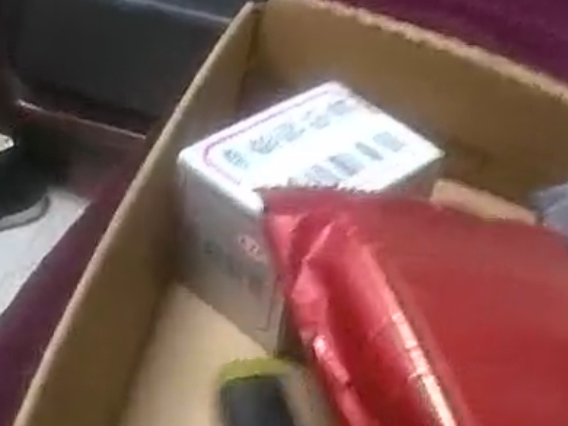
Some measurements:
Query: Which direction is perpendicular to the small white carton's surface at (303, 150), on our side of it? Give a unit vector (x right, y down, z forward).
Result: [0.13, -0.75, -0.65]
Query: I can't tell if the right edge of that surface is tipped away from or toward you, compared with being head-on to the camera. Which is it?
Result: Away
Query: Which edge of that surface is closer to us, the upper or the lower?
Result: Lower
